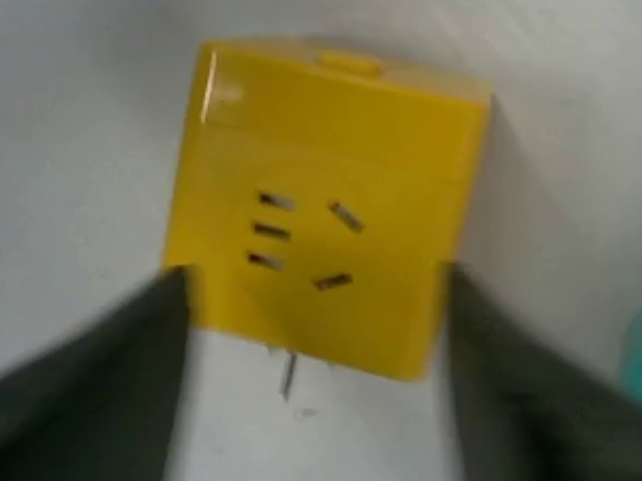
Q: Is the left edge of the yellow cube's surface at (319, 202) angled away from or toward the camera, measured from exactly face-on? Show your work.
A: Normal (right, down, forward): [-0.26, 0.17, -0.95]
Result: away
